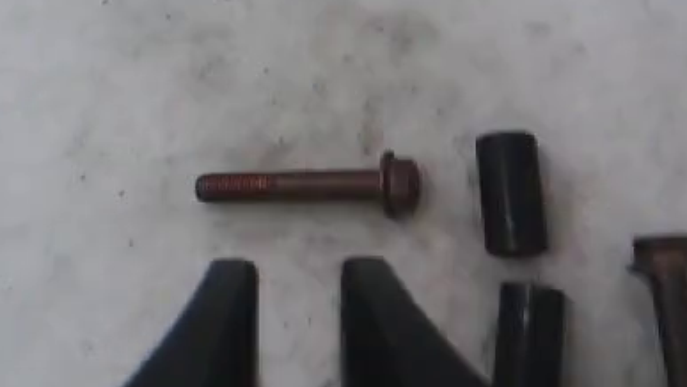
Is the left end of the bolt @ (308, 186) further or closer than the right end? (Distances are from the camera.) further
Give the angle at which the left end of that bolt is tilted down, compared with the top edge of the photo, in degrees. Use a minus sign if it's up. 2
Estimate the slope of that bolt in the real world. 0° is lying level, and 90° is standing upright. 1°
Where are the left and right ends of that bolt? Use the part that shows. (196, 190) and (421, 182)
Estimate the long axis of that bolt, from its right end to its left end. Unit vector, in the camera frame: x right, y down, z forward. x=-0.97, y=0.04, z=0.26
